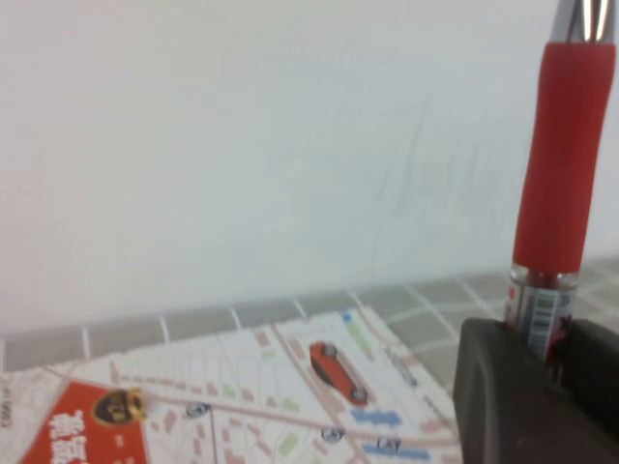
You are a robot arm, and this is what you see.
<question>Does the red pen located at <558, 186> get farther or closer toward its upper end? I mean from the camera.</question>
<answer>closer</answer>
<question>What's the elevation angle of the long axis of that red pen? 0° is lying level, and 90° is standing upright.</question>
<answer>83 degrees</answer>
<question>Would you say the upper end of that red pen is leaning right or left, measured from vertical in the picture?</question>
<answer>right</answer>
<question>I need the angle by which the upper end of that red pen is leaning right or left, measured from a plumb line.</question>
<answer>6 degrees left</answer>
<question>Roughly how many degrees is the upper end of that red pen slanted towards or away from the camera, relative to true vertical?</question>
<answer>4 degrees away</answer>
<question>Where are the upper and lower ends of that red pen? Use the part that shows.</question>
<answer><587, 0> and <530, 358></answer>
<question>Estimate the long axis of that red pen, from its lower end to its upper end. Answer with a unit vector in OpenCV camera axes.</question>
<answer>(0.04, -0.96, -0.28)</answer>
